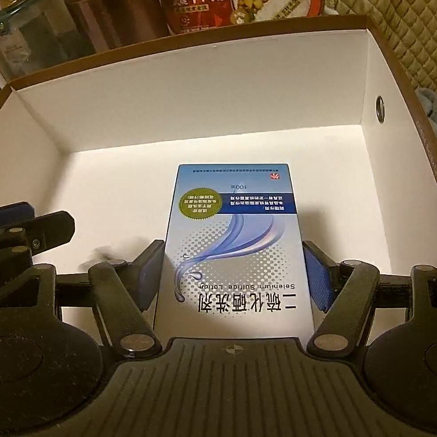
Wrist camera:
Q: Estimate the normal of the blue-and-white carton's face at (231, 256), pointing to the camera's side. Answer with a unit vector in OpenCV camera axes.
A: [-0.11, -0.56, -0.82]
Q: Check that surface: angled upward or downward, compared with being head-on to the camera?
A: Upward.
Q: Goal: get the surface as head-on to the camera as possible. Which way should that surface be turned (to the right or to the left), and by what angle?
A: Turn it to the right by 5 degrees.
